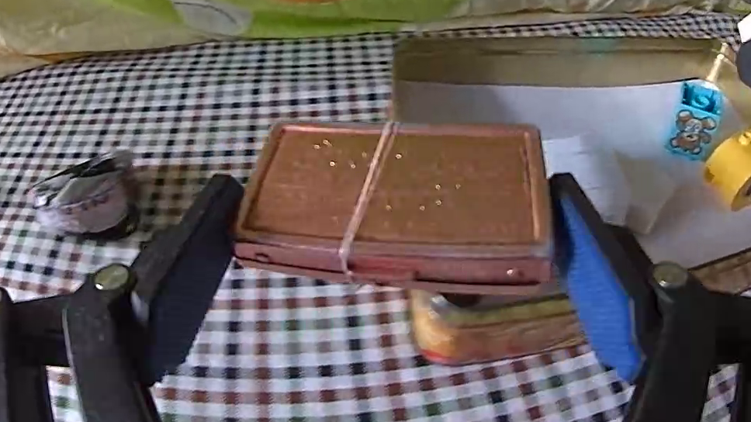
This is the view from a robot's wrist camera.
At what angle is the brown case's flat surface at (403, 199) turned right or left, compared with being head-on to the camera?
6 deg left
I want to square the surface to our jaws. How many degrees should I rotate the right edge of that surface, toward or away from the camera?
turn it 7 deg away from the camera
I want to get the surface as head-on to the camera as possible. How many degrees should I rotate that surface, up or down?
turn it 37 deg down
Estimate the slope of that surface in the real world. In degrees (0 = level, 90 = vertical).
8 deg
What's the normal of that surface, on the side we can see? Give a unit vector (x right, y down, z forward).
[-0.13, -0.58, -0.81]
